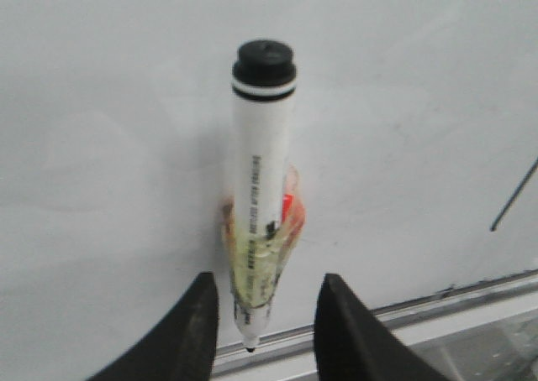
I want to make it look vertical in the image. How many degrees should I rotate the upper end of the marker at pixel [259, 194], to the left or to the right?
turn it 4 deg left

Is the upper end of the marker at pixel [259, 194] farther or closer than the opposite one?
closer

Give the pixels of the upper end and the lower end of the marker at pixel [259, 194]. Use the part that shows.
[269, 40] and [248, 351]

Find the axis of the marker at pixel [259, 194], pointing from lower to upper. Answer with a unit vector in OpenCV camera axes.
(0.07, -0.75, -0.65)

